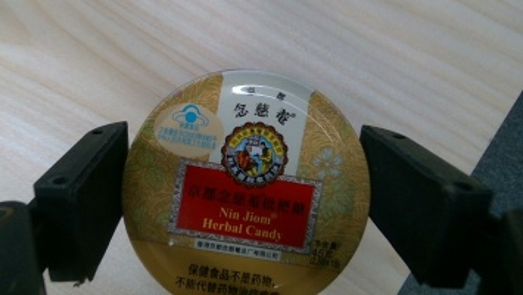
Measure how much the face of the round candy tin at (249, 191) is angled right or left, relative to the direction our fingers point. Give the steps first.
Normal (right, down, forward): [0.13, 0.12, -0.98]
Fingers: [-0.15, -0.39, 0.91]
Result: Left by 2 degrees
